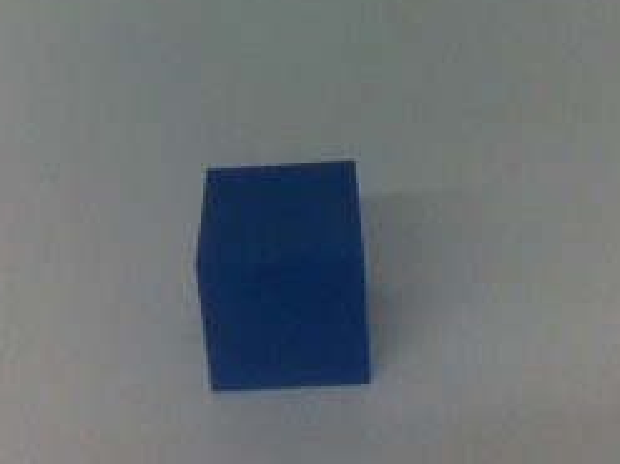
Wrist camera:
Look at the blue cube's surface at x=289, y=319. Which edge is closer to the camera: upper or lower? the upper edge
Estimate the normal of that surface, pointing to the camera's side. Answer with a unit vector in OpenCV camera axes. x=0.03, y=0.60, z=-0.80
